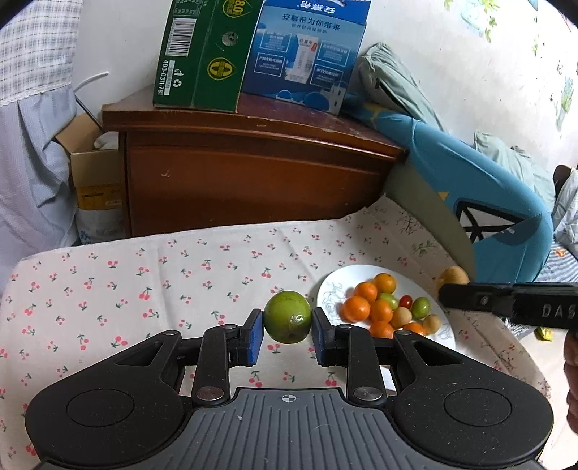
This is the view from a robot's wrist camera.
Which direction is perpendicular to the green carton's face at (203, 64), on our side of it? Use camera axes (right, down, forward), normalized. [0.21, 0.59, -0.78]
